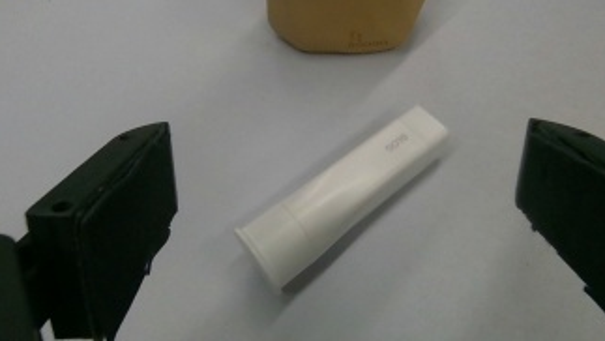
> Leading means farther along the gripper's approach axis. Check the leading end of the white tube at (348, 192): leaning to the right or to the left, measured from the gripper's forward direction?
right
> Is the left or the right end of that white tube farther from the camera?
right
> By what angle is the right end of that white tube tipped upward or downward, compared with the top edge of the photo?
up by 38°
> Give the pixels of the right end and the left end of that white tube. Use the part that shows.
(439, 121) and (256, 263)
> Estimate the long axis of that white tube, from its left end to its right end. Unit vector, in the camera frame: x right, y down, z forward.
[0.78, -0.55, 0.31]
